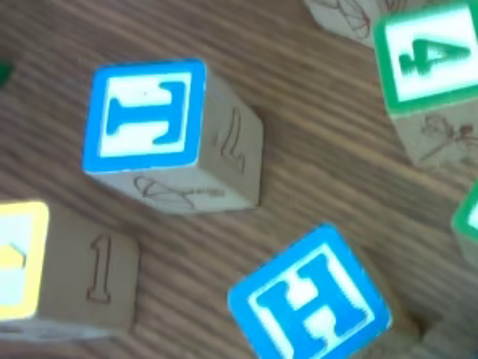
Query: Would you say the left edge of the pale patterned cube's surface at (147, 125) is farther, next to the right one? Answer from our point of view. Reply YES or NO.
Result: YES
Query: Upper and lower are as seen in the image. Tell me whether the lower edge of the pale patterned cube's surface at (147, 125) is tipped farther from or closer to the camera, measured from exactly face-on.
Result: Closer
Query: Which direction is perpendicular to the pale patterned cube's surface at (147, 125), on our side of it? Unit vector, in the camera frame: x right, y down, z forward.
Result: (-0.47, -0.38, -0.80)
